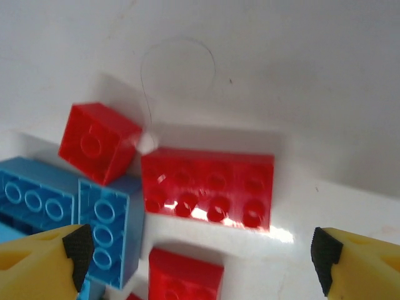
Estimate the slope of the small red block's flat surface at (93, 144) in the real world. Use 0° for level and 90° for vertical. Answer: 4°
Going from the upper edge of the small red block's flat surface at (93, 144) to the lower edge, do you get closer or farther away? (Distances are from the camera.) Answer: farther away
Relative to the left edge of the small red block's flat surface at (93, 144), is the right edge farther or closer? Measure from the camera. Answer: closer
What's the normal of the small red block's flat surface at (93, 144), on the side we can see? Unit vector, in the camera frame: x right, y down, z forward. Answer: x=-0.31, y=0.30, z=-0.91
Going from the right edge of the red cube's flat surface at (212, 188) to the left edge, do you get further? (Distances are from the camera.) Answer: yes
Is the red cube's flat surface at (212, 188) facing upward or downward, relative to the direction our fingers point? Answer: up
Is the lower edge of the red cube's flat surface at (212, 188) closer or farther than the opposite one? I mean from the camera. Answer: farther
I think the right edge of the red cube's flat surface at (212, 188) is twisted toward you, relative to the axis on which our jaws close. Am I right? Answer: yes
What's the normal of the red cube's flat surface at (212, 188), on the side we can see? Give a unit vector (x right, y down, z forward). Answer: x=-0.27, y=0.23, z=-0.93
